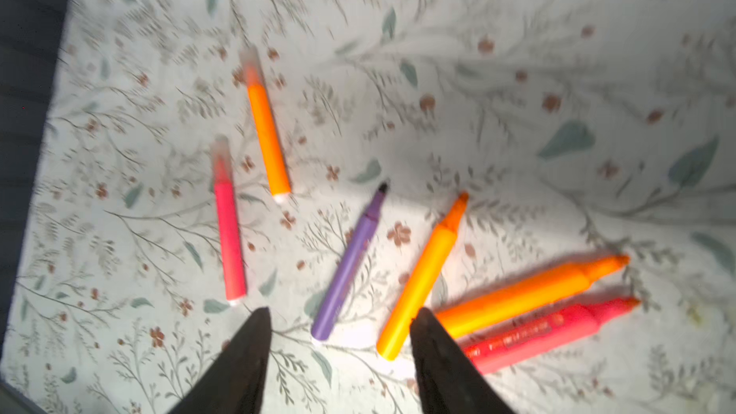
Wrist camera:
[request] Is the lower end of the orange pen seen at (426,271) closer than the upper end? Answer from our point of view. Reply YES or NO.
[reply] NO
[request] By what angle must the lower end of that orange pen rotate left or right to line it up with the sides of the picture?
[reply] turn it 27° right
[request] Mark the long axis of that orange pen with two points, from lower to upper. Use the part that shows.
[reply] (383,357) and (466,192)
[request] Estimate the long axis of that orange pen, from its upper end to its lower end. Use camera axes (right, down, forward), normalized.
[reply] (-0.46, 0.88, 0.12)
